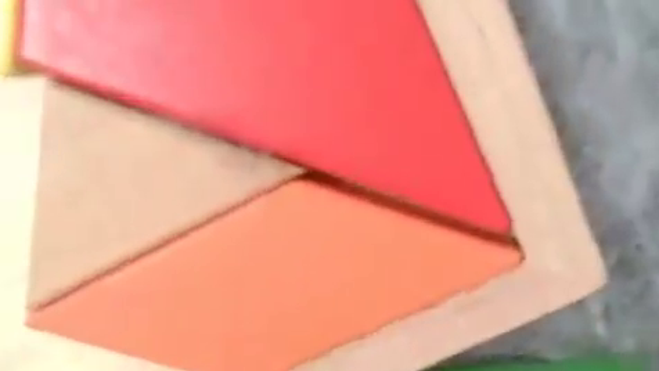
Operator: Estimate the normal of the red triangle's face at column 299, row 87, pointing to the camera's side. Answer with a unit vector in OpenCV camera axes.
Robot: (-0.15, 0.17, -0.97)
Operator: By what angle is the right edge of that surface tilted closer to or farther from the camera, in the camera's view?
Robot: closer by 11 deg
